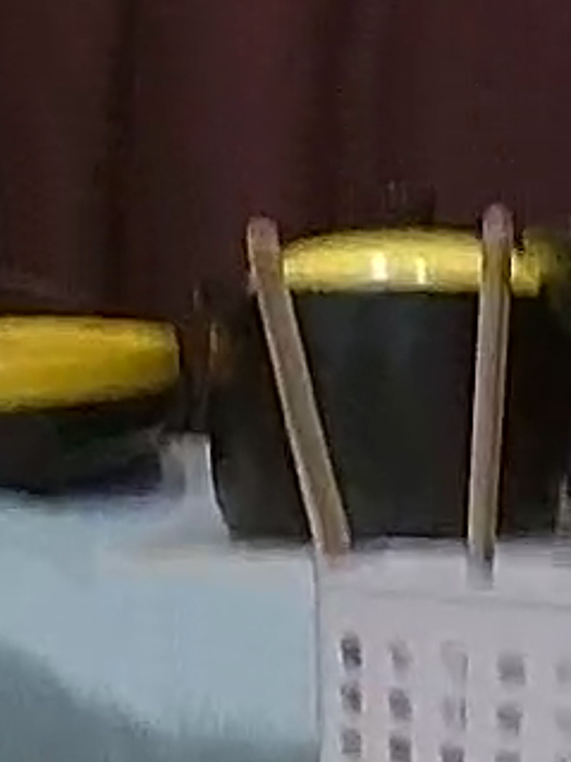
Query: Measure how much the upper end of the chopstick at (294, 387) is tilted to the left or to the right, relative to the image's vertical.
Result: 14° left
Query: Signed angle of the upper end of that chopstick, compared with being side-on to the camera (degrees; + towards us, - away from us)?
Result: 5
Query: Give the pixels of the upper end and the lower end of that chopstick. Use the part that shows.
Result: (255, 218) and (336, 556)
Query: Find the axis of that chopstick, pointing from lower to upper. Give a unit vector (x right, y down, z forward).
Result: [-0.25, -0.96, -0.08]
